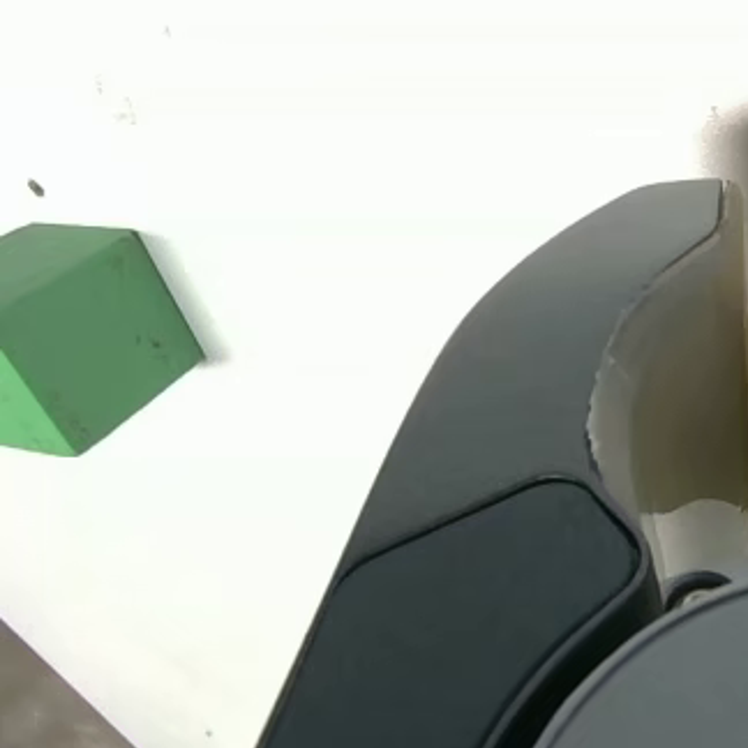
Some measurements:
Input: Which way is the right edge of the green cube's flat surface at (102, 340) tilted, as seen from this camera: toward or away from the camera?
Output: Away.
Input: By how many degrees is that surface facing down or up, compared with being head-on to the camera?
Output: Down by 6°.
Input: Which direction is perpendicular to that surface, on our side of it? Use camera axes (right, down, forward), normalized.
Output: x=0.74, y=0.10, z=-0.66
